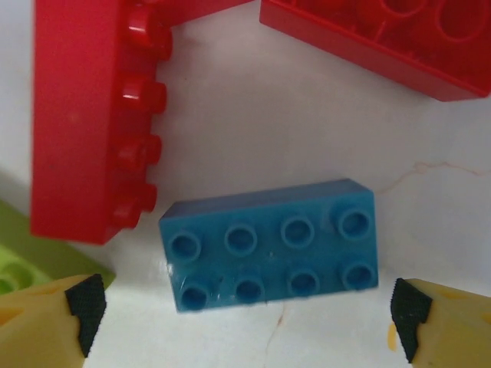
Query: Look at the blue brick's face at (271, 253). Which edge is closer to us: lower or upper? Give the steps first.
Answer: Normal (right, down, forward): (-0.02, 0.18, -0.98)
Result: the upper edge
